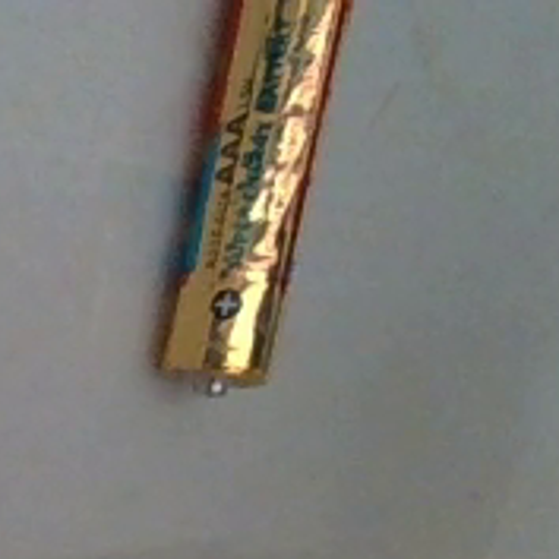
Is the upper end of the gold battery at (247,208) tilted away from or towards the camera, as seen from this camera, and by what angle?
13° away
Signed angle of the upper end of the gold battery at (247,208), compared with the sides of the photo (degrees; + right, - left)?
11
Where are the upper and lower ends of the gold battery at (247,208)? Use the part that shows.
(289,0) and (210,393)
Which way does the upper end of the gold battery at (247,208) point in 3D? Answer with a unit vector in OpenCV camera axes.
[0.13, -0.98, 0.17]
